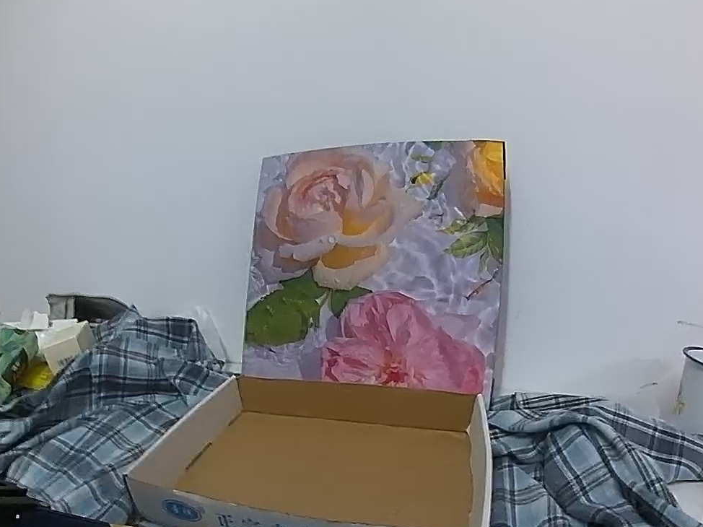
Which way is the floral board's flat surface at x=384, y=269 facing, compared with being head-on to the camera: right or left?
Left
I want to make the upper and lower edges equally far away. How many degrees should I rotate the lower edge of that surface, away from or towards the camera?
Turn it away from the camera by 12°
